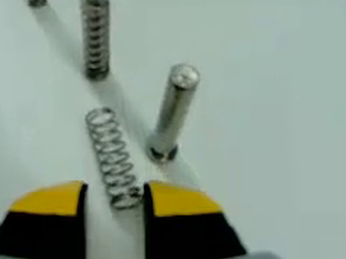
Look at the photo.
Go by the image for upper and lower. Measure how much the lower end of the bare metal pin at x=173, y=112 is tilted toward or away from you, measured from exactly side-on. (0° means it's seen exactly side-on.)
away by 53 degrees
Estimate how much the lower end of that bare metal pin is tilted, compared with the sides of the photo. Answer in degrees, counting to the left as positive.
19
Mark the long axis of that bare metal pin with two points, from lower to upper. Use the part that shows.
x=157, y=158 and x=189, y=65
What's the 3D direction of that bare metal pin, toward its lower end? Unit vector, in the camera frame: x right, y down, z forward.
x=-0.20, y=0.55, z=0.81
